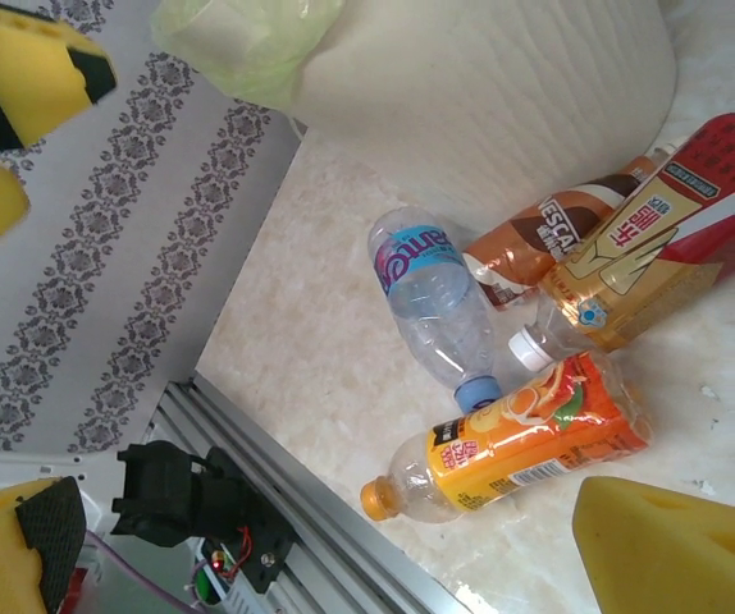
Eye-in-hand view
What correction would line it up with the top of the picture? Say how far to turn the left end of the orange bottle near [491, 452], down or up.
turn it up by 23 degrees
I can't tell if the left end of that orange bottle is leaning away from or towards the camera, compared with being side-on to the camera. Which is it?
away
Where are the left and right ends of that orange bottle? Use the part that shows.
[363, 507] and [630, 392]
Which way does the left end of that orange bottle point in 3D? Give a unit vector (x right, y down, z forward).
x=-0.72, y=0.52, z=0.46
